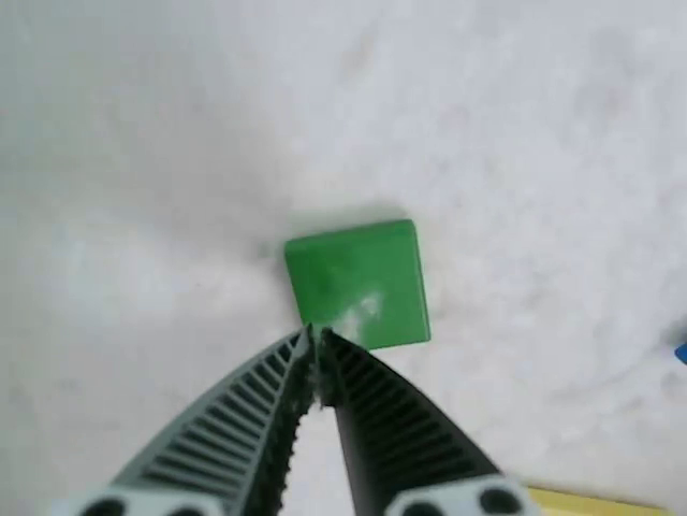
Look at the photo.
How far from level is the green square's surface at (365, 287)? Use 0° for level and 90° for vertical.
1°
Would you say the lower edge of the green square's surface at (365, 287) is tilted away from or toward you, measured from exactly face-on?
Away
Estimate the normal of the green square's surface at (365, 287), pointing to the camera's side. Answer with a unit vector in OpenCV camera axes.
(-0.01, 0.39, -0.92)
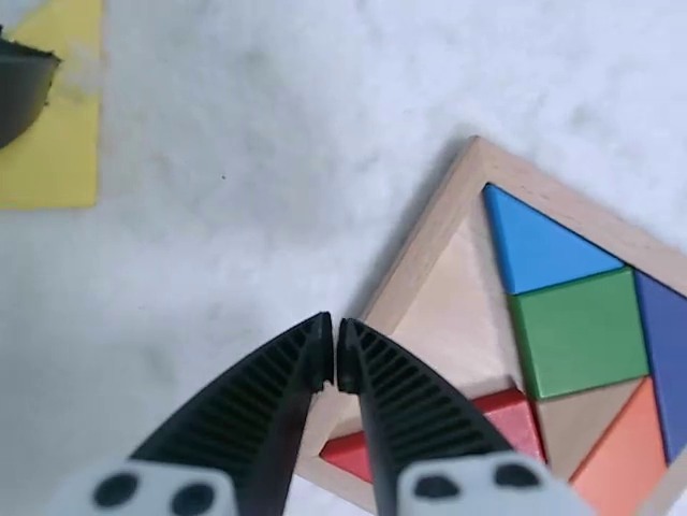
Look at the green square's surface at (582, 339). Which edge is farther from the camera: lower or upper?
Lower
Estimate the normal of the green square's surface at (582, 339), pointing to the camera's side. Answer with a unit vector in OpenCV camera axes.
(-0.04, 0.16, -0.99)
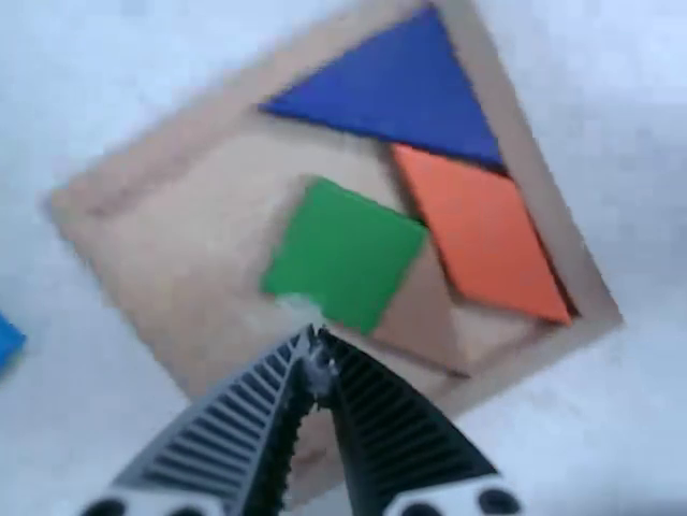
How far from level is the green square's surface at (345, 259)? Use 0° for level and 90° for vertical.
2°
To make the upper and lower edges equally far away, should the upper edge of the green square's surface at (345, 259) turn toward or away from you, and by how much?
Turn it 16° away from me
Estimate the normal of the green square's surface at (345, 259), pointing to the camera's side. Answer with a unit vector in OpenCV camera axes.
(0.00, 0.27, -0.96)
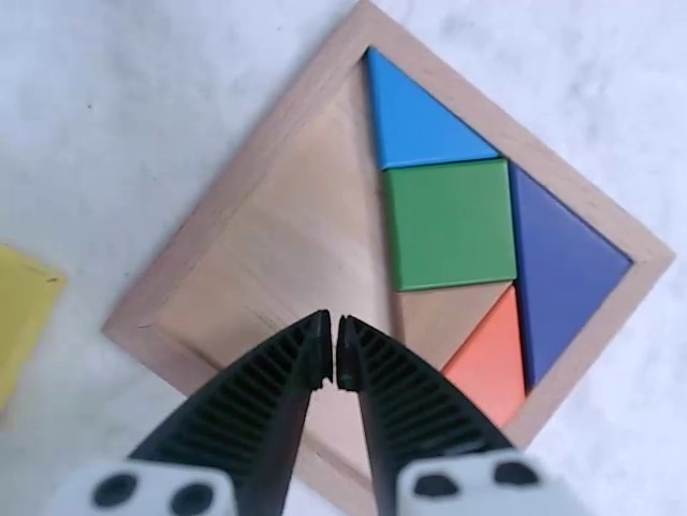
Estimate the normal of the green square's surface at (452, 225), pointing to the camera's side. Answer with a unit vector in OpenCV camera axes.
(0.02, 0.01, -1.00)
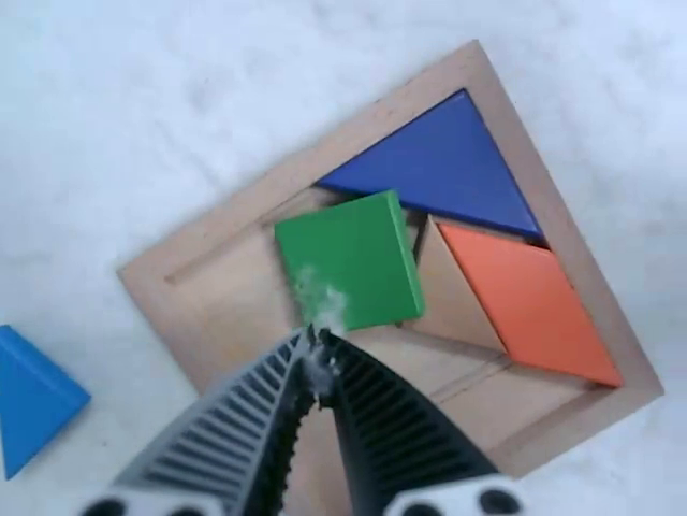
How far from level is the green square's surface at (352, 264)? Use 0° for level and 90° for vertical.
11°
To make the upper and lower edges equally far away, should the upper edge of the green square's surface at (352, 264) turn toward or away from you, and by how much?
Turn it 9° away from me
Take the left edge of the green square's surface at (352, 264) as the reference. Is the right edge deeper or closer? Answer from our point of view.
Closer
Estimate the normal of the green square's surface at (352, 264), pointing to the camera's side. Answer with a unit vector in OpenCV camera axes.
(-0.18, 0.14, -0.97)
